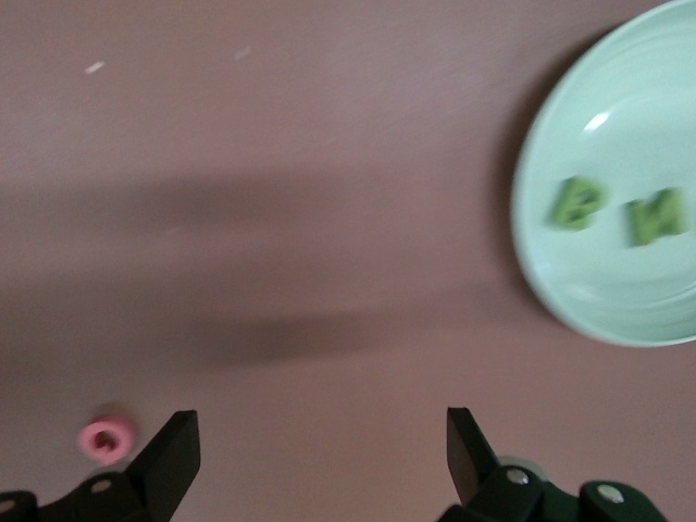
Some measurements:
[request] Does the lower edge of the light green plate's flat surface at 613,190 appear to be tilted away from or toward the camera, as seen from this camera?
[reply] away from the camera
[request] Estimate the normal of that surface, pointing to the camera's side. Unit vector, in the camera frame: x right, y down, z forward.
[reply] [0.06, 0.26, -0.96]
